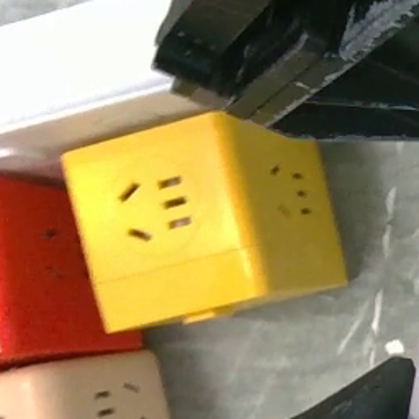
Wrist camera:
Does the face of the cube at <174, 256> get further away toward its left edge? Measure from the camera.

Yes.

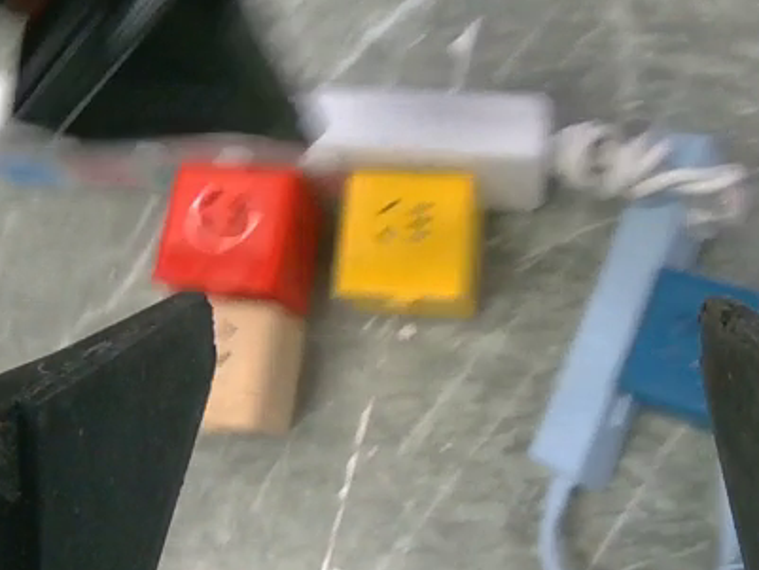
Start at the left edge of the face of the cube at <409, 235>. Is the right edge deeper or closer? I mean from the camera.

Closer.

